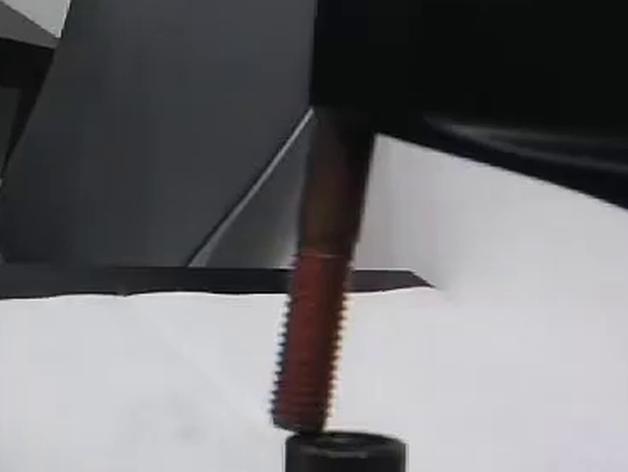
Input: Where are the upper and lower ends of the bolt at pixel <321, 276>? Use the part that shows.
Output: <347, 115> and <296, 431>
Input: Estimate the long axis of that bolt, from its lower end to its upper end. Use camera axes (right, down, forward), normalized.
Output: (0.16, -0.98, -0.09)
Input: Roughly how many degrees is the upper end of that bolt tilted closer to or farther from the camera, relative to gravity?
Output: 11° farther from the camera
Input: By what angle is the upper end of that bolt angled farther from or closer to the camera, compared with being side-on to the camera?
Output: 8° closer to the camera
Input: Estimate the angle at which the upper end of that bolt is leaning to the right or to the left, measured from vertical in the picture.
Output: 9° to the right
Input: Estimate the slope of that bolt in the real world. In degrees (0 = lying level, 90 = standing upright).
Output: 75°
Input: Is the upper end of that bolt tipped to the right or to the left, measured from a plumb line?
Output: To the left
